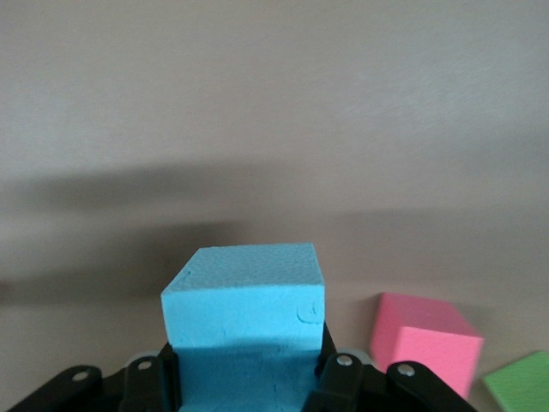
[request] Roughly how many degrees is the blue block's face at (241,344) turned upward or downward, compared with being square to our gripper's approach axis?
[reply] 2 degrees down
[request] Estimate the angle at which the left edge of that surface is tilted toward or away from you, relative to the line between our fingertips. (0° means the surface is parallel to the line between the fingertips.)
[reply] 3 degrees away
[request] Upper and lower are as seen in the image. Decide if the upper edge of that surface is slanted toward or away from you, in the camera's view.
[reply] Toward
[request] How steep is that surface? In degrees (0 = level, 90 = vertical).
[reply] 4 degrees
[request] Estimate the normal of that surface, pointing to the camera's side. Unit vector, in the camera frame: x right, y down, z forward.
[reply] (-0.04, 0.14, -0.99)
